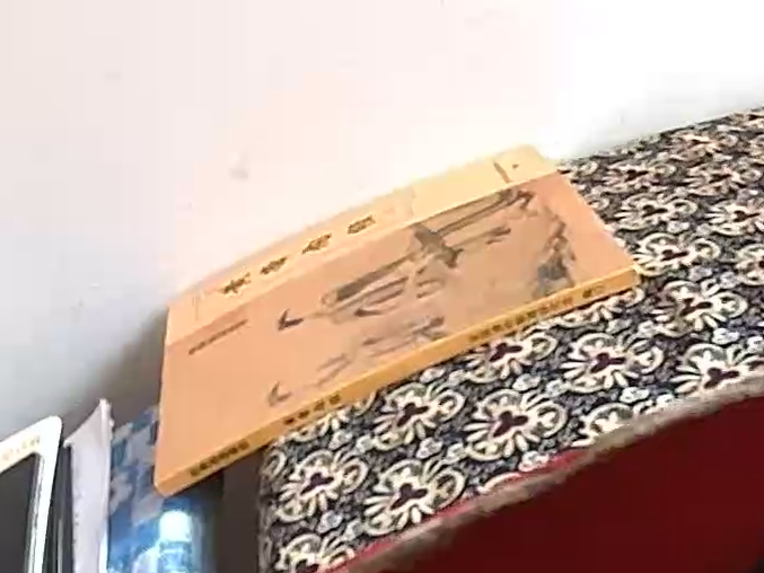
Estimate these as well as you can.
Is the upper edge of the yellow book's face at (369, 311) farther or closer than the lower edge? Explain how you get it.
Normal (right, down, forward): (-0.38, -0.77, -0.51)
Result: farther
